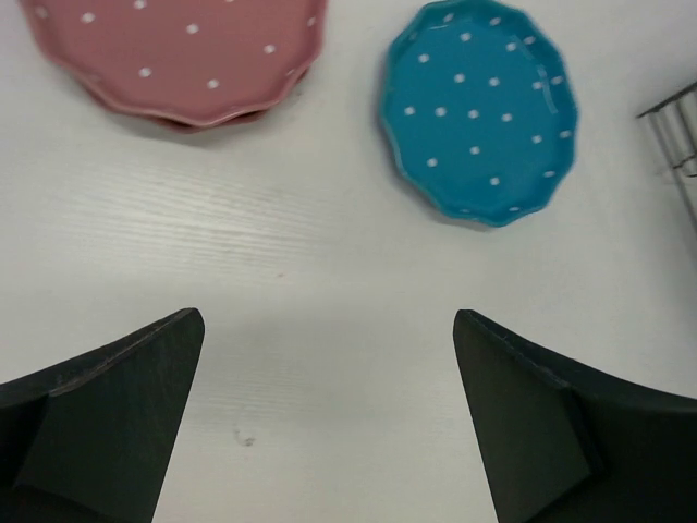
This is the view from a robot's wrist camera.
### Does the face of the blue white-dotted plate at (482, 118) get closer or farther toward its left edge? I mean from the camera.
Closer

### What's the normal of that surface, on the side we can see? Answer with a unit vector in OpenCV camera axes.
[0.30, -0.01, -0.96]

